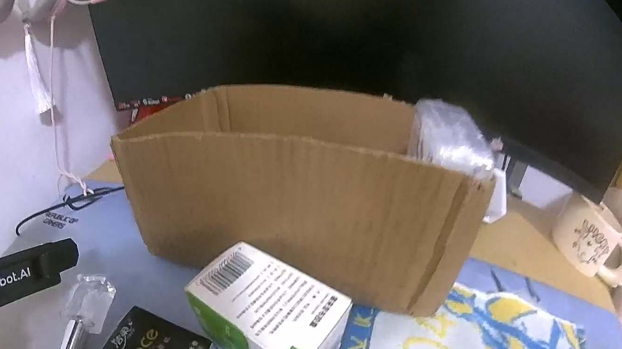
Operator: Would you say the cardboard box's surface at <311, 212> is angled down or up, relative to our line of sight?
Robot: Down
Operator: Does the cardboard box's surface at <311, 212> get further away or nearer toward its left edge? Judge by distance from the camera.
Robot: Further away
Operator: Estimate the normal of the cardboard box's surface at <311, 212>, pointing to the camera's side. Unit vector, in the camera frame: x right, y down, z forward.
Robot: (-0.24, 0.47, -0.85)
